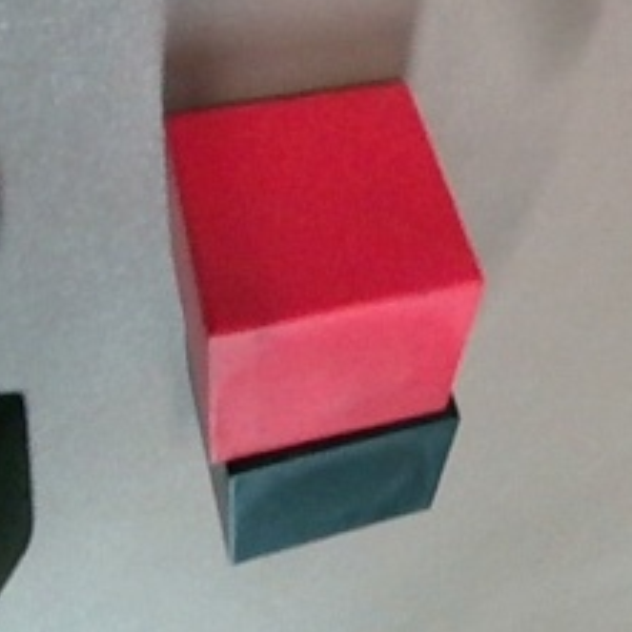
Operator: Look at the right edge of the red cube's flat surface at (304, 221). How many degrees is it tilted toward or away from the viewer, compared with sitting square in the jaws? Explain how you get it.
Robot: Normal (right, down, forward): x=0.01, y=-0.47, z=-0.88
Line between the fingertips: x=0.99, y=-0.01, z=-0.10
Result: 6° away from the viewer
